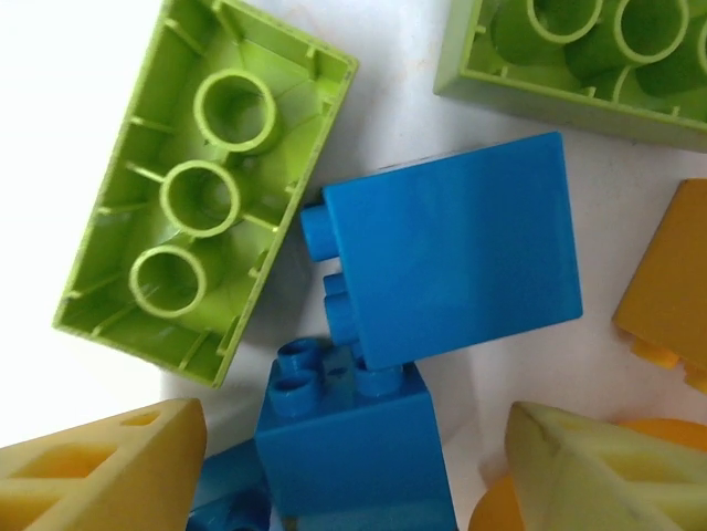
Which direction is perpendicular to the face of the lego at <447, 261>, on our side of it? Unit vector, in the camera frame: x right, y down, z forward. [0.06, 0.18, -0.98]
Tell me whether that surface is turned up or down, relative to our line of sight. Down.
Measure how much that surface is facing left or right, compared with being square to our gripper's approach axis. 4 deg right.
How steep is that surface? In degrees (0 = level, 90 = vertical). 2 deg.
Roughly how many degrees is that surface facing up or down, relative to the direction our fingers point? 16 deg up.
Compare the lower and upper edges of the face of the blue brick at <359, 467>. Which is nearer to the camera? The upper edge.
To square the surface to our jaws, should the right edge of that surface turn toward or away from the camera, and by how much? Turn it 4 deg toward the camera.
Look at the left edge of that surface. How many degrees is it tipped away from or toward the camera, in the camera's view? 5 deg toward the camera.
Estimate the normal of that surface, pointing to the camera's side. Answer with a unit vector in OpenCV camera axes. [0.06, 0.17, -0.98]
